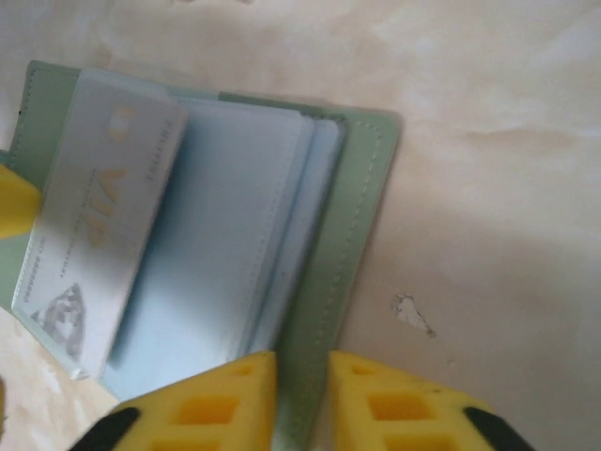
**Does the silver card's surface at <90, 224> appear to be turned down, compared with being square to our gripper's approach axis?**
No.

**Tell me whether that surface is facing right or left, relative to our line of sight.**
Left.

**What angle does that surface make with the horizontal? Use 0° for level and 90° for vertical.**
3°.

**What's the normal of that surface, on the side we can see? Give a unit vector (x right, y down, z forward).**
[-0.44, -0.02, -0.90]

